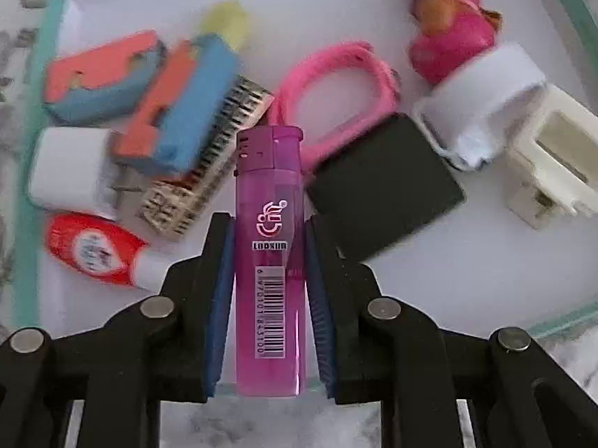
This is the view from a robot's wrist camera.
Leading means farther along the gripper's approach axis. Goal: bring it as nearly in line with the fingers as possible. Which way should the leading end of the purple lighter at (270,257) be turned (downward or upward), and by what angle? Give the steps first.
Ends: upper (264,116); lower (276,397)
Axis, lower to upper (right, down, forward): x=-0.06, y=-0.99, z=0.10
Fingers: x=-0.08, y=-0.49, z=0.87
Result: Turn it 55 degrees down
